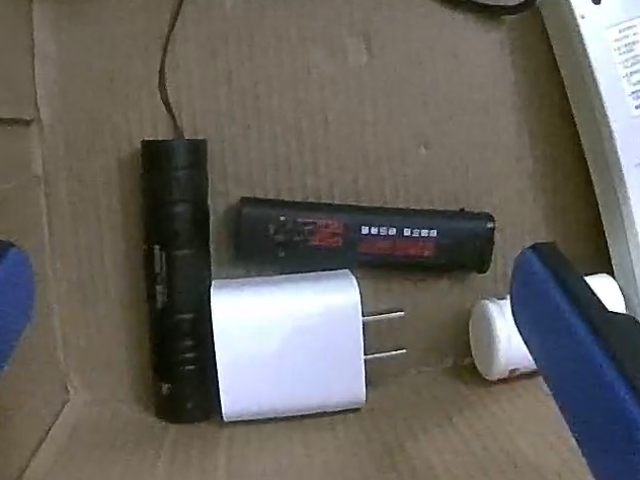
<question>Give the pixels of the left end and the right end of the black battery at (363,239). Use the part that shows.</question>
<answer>(232,231) and (494,243)</answer>
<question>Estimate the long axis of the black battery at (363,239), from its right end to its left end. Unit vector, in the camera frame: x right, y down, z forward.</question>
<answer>[-0.99, -0.06, -0.12]</answer>
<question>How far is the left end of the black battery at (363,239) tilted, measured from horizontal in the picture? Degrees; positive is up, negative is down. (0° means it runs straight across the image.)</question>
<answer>3</answer>
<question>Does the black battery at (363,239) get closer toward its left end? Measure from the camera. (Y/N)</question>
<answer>Y</answer>
